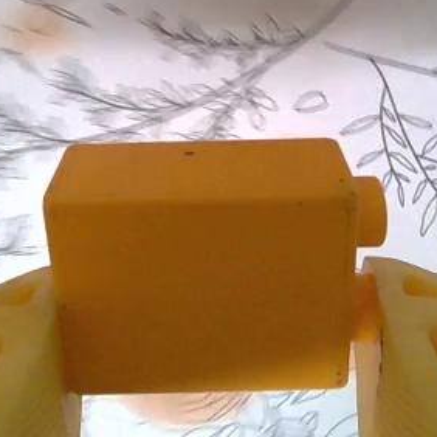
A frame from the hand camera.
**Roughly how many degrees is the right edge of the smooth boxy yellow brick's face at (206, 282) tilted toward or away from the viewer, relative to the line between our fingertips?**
1 deg away from the viewer.

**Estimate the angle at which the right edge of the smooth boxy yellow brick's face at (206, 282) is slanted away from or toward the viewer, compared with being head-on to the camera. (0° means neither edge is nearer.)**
1 deg away from the viewer.

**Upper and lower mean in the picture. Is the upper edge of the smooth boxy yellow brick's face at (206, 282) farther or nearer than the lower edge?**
Nearer.

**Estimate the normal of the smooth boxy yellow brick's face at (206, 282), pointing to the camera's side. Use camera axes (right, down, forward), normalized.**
x=0.04, y=0.48, z=-0.87

